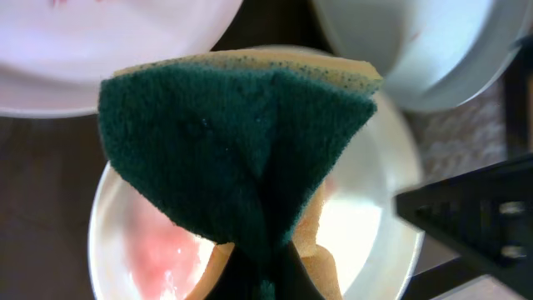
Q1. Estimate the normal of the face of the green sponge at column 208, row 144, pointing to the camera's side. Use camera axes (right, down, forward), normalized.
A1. x=0.01, y=0.23, z=-0.97

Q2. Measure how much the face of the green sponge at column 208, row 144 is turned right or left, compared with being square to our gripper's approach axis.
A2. right by 1°

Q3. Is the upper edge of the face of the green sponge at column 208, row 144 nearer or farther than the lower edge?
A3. nearer

